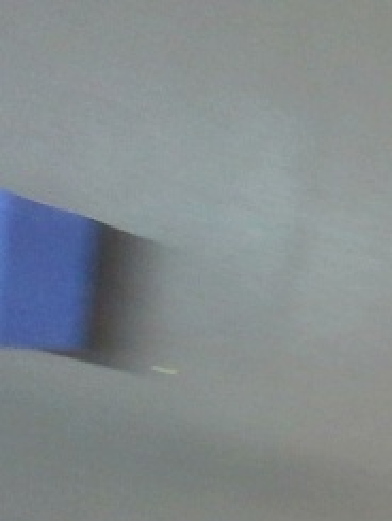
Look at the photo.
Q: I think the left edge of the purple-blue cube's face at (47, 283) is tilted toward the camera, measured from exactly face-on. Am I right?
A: yes
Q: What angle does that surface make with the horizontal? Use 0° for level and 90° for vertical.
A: 89°
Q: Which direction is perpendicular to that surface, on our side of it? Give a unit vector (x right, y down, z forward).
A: (0.90, 0.17, -0.39)
